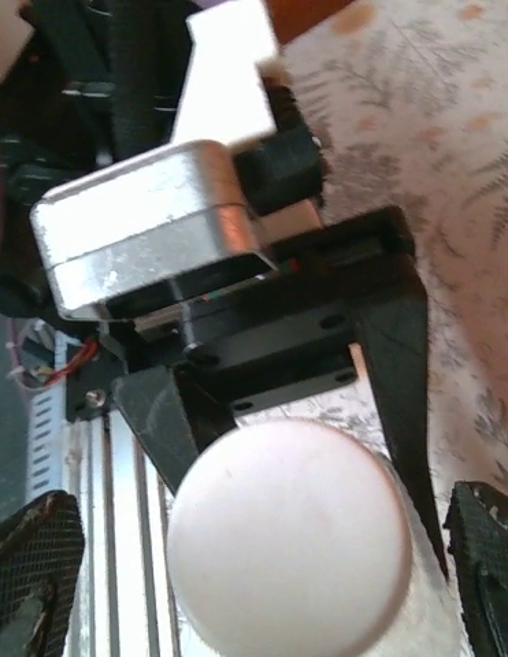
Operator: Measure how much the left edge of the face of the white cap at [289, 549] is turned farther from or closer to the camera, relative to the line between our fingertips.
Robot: 13° farther
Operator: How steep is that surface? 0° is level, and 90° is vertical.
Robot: 13°
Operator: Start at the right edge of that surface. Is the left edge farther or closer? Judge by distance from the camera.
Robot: farther
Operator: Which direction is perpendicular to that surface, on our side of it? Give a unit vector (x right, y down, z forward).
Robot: (-0.25, -0.44, -0.87)
